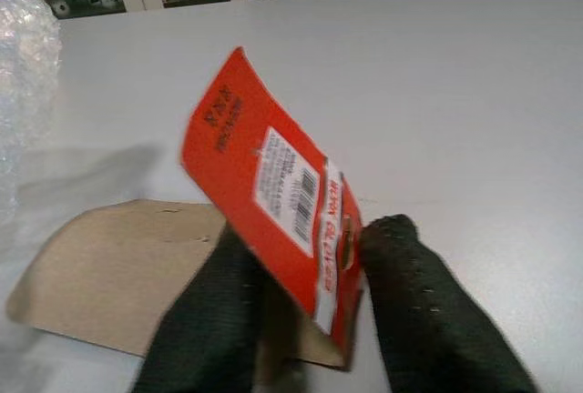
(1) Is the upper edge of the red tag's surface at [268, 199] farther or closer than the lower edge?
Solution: farther
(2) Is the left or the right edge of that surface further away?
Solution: the right edge
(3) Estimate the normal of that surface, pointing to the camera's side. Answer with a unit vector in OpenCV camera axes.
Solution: x=0.80, y=-0.35, z=-0.48
